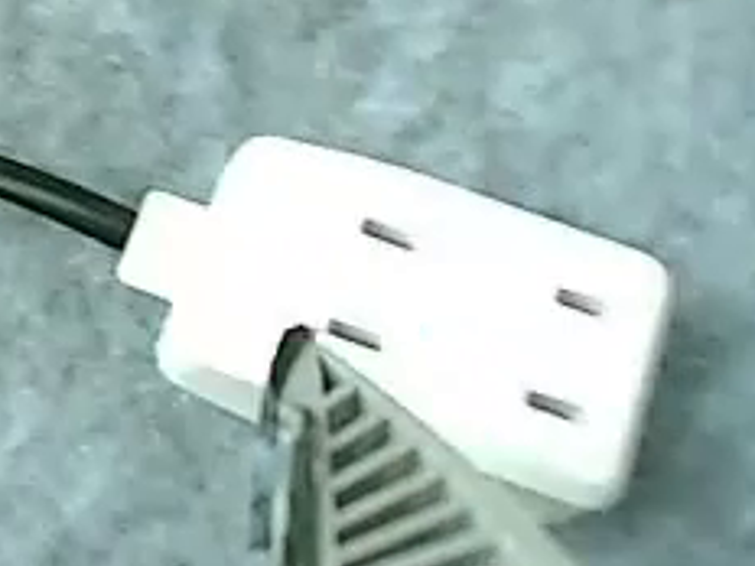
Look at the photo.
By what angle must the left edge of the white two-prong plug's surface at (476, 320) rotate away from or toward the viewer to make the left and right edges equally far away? Turn it away from the viewer by 13°.
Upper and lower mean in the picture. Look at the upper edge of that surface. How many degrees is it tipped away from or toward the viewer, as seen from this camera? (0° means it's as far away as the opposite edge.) Away by 5°.
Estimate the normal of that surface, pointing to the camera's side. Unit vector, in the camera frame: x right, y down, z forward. (0.16, -0.11, -0.98)
